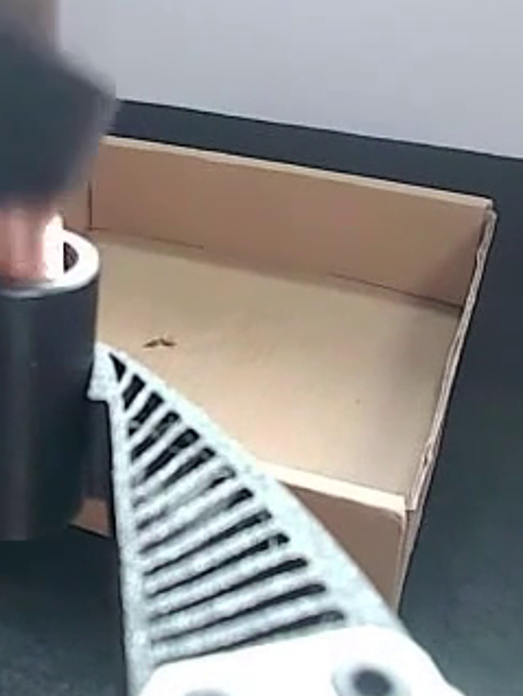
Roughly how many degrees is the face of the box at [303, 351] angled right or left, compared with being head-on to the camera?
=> 2 degrees right
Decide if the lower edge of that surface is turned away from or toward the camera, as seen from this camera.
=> toward
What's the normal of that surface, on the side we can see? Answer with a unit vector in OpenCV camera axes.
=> [0.00, -0.75, -0.66]
